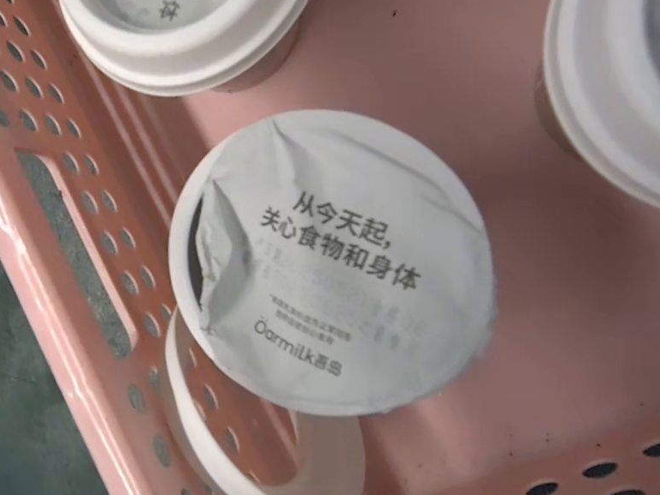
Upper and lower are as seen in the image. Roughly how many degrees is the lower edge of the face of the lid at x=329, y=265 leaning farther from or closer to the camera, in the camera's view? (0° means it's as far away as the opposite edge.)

Farther by 2°

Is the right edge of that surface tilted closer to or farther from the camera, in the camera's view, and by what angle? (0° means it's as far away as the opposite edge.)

Farther by 3°

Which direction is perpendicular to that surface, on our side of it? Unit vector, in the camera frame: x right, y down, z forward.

x=0.05, y=0.02, z=-1.00

